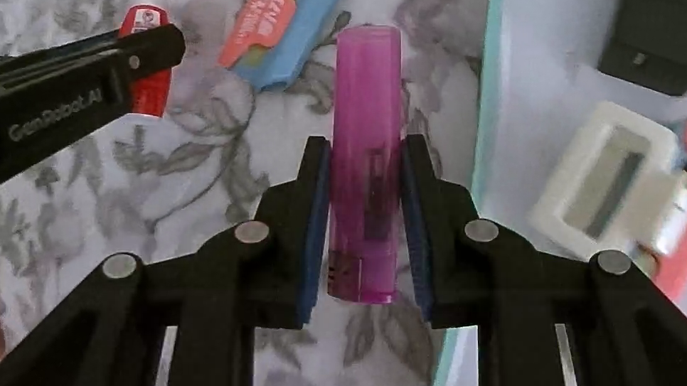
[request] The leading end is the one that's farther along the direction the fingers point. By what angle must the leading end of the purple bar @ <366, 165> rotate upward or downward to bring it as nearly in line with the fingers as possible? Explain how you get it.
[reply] Ends: upper <370, 26>; lower <361, 302>
Axis, lower to upper (right, down, forward): (0.04, -1.00, 0.00)
Fingers: (0.03, -0.58, 0.81)
Result: turn it down by 54 deg
